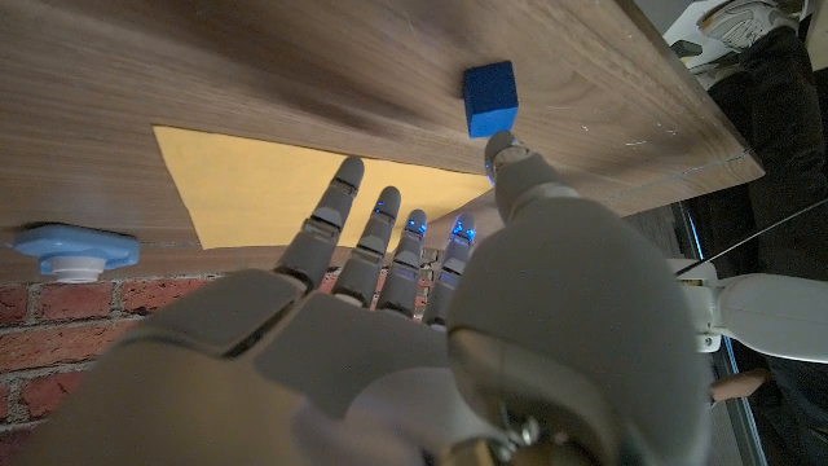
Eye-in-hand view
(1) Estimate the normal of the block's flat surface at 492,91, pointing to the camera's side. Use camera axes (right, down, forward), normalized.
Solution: x=-0.20, y=-0.06, z=-0.98
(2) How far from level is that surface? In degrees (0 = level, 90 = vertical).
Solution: 82 deg.
